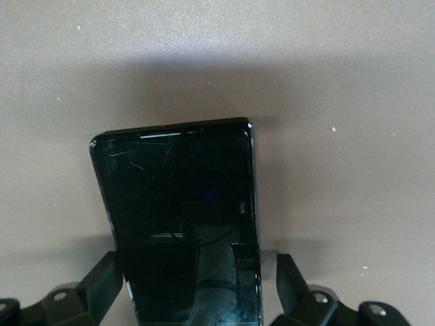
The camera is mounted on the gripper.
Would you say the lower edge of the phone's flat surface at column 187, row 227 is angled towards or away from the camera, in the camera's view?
Away.
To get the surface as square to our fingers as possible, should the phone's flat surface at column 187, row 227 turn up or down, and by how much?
Turn it up by 13 deg.
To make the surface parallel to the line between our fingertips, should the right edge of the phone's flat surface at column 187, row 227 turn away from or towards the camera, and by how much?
Turn it away from the camera by 1 deg.
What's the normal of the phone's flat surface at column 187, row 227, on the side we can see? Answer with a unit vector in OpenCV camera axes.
[-0.02, 0.33, -0.95]
